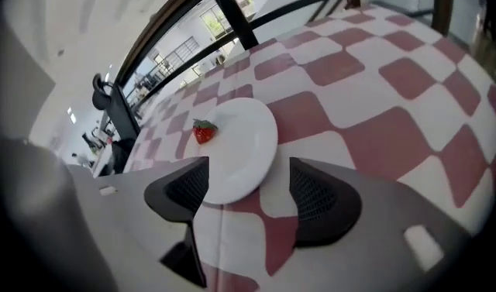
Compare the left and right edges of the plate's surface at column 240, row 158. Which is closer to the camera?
Right.
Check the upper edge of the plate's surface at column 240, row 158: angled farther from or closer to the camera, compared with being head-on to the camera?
Farther.
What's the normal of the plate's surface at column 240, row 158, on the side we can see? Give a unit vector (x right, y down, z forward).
(-0.48, -0.34, -0.81)
